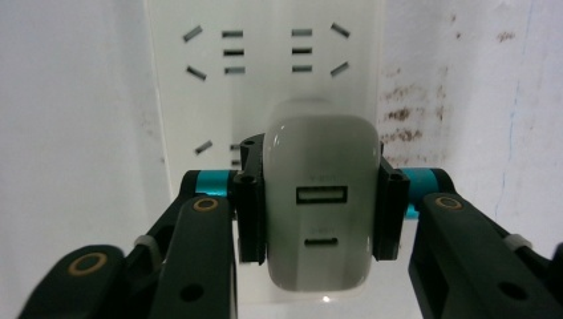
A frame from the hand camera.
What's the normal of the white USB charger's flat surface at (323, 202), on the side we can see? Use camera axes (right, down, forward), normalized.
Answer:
x=0.04, y=0.20, z=-0.98
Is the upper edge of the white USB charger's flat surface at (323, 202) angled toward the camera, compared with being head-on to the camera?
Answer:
Yep.
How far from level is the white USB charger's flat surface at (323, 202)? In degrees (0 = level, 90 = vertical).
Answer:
5°.
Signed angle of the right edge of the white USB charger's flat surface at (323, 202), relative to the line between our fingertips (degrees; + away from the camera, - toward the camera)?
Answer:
2
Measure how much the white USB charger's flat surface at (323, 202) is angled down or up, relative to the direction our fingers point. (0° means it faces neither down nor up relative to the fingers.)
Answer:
7° up.
